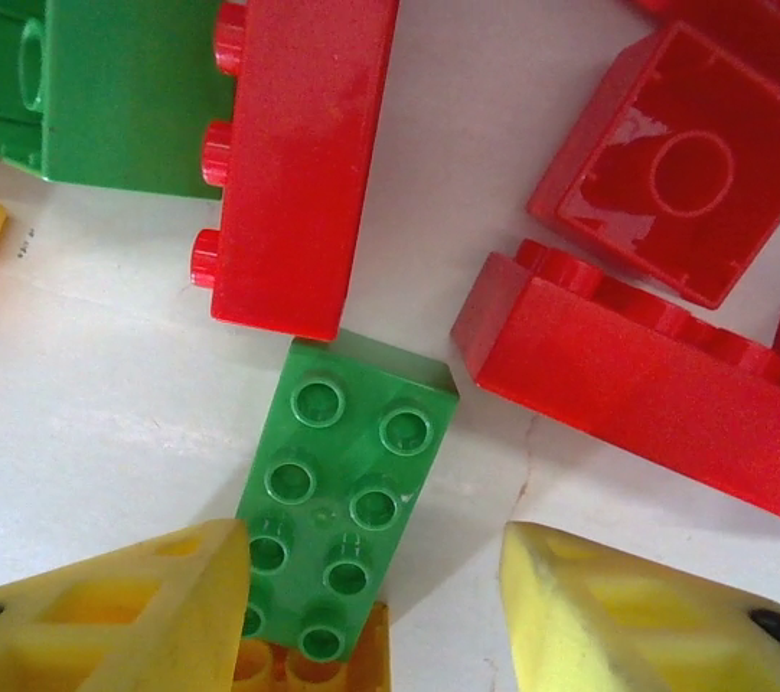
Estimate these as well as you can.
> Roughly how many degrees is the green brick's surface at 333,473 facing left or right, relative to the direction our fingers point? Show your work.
Normal (right, down, forward): (0.01, 0.27, -0.96)
Fingers: (-0.02, -0.45, 0.89)
Result: left by 1 deg
